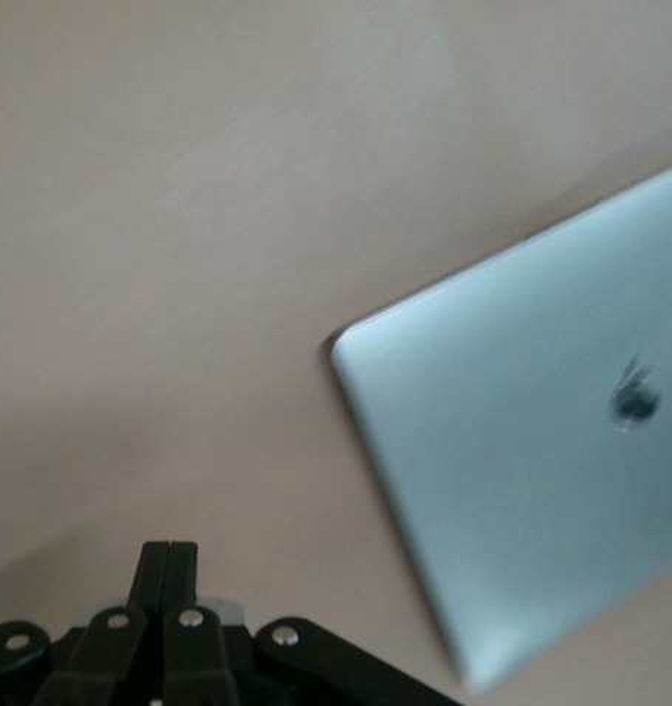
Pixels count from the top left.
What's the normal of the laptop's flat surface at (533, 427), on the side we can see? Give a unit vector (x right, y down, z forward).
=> x=0.44, y=0.03, z=-0.90
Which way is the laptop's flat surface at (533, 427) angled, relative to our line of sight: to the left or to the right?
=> To the right
